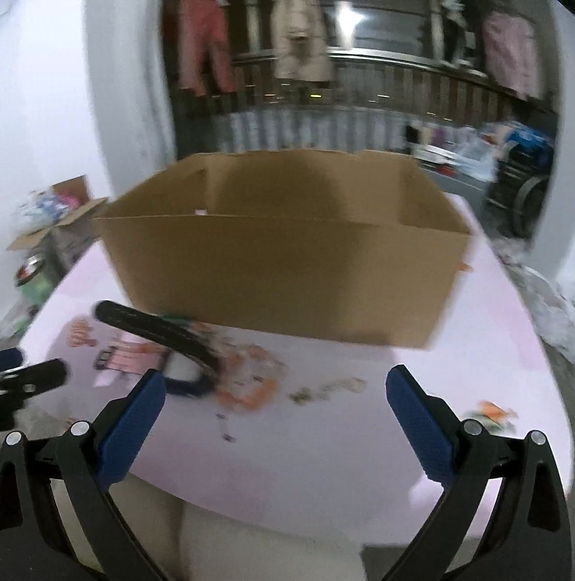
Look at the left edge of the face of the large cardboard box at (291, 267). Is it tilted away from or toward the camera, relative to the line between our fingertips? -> away from the camera
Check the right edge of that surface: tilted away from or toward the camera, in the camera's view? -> toward the camera
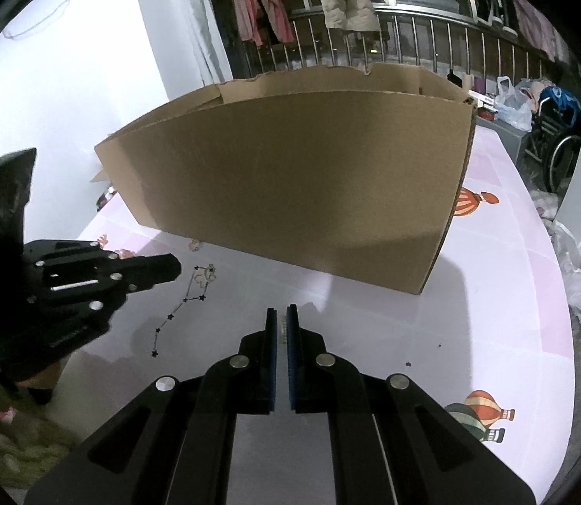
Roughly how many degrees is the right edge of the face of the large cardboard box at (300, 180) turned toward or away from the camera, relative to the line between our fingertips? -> 25° toward the camera
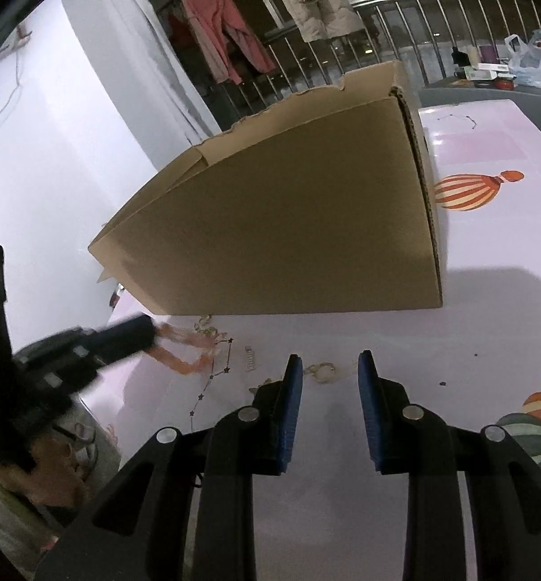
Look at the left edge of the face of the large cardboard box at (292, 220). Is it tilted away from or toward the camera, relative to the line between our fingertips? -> away from the camera
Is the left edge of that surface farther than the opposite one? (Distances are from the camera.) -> yes
